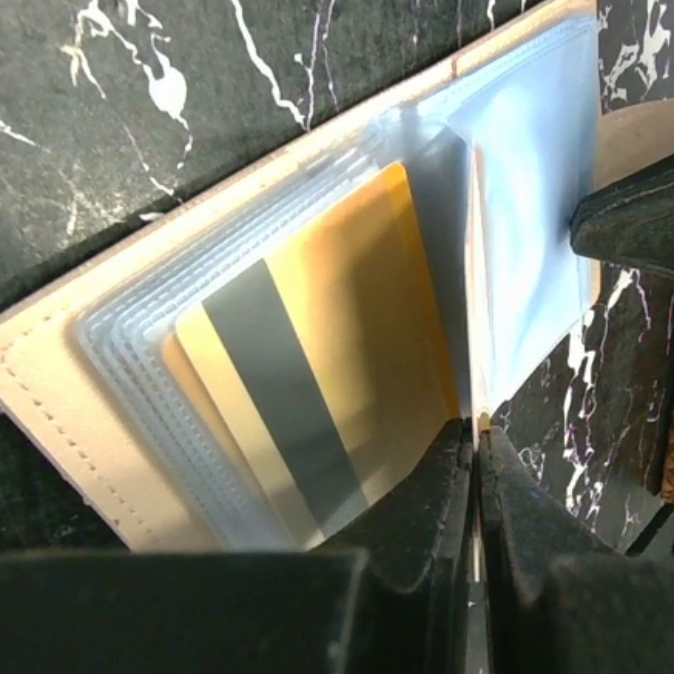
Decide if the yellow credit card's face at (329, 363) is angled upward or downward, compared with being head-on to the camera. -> Down
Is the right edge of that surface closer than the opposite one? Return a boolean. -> False
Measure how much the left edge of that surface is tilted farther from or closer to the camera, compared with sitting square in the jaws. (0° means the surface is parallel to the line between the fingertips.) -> 52 degrees closer
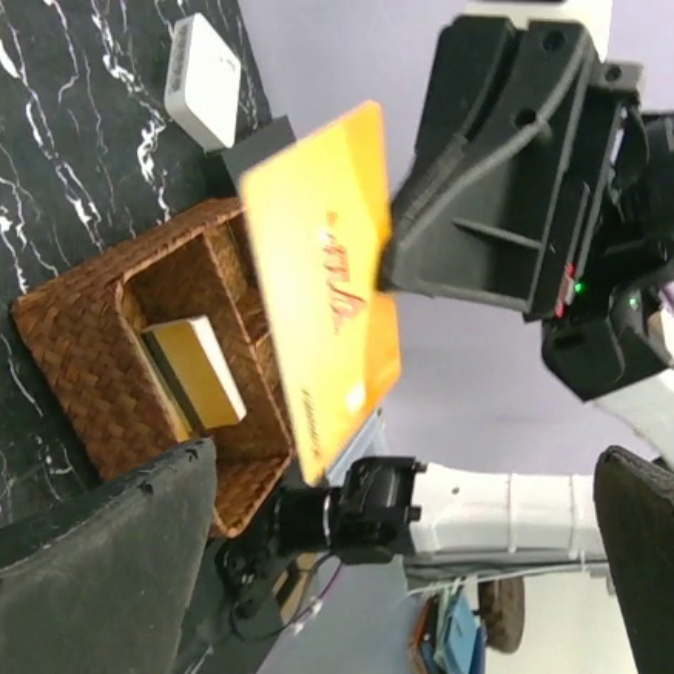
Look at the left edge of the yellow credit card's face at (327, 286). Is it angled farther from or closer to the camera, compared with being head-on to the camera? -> Closer
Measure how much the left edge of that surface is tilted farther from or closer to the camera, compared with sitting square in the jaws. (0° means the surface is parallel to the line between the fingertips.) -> 63 degrees closer
